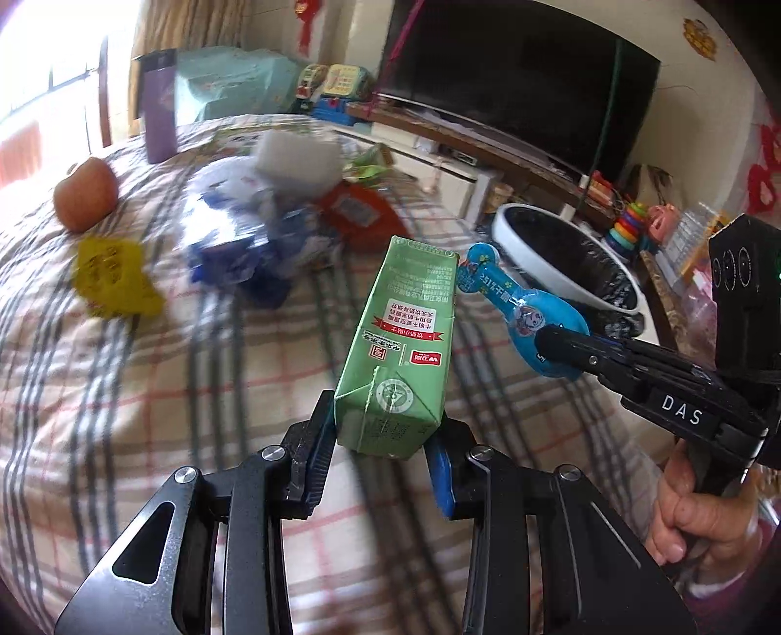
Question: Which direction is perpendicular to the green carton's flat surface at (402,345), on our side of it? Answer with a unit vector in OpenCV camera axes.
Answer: (0.13, -0.62, -0.78)

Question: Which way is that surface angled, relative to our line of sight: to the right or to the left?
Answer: Right

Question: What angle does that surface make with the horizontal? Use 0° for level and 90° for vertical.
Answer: 5°

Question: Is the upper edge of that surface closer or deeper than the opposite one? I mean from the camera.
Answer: Deeper

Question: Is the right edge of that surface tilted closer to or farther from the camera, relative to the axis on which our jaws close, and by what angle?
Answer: 5° farther

